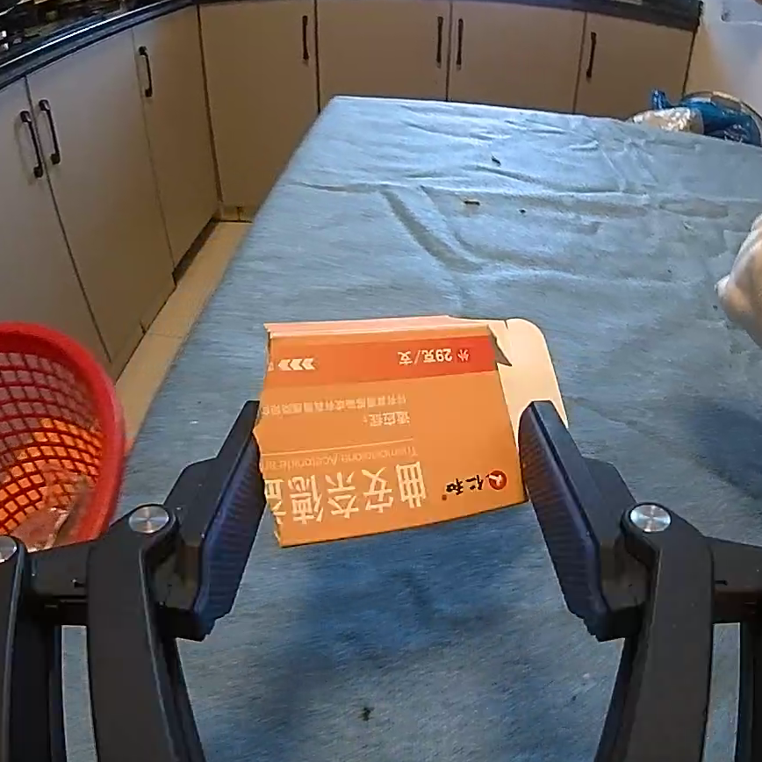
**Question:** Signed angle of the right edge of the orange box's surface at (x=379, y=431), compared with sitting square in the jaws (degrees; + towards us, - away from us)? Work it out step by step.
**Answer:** Normal (right, down, forward): [0.27, -0.28, -0.92]
Line between the fingertips: [1.00, 0.01, -0.02]
Result: -17

